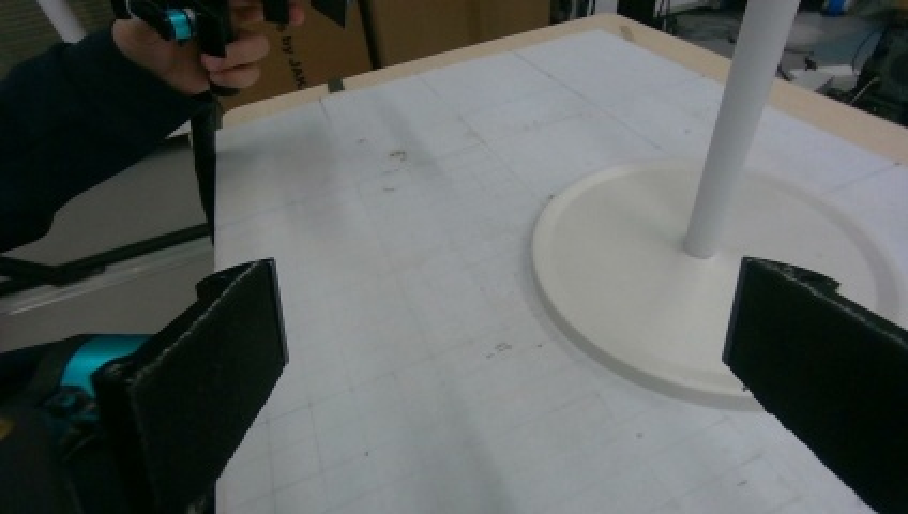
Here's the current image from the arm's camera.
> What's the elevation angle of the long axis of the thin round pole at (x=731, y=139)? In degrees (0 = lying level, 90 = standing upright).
88 degrees
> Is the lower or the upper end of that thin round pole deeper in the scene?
lower
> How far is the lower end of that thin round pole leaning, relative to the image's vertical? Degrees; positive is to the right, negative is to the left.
-18
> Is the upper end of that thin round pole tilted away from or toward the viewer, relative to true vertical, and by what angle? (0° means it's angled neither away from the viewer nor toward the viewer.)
away by 2 degrees
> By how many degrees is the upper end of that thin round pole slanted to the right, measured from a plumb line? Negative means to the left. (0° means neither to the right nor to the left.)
0
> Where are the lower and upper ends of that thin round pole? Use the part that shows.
(x=694, y=256) and (x=777, y=0)
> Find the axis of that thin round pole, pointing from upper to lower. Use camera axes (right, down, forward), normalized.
(0.10, 0.74, 0.66)
